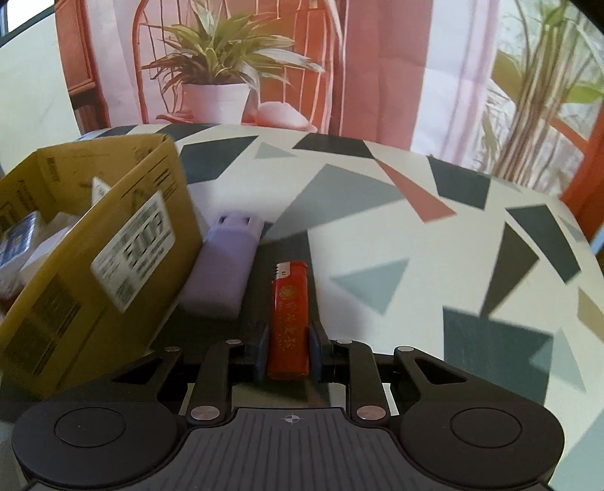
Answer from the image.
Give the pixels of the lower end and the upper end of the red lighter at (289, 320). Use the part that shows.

(288, 379) and (290, 261)

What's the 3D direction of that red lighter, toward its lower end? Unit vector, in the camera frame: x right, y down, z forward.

[0.02, 0.75, -0.66]

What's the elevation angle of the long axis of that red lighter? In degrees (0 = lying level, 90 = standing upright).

5°.

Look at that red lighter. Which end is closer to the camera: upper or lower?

Lower.

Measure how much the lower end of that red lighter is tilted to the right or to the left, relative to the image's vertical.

1° left.

